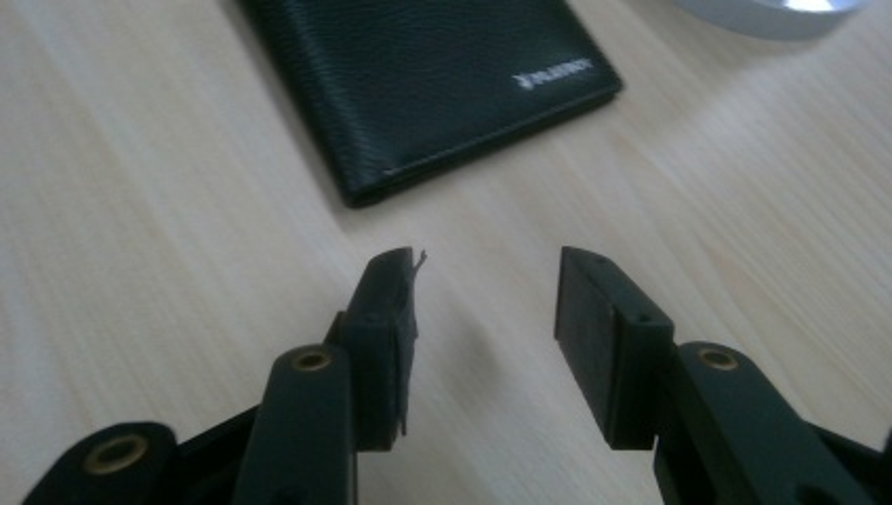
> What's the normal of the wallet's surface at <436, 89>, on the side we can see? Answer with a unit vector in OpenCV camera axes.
[0.23, -0.29, -0.93]
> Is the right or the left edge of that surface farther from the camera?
right
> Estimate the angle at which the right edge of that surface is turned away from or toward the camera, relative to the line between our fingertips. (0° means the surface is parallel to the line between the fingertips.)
13 deg away
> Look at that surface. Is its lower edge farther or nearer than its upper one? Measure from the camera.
nearer
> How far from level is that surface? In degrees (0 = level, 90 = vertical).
1 deg
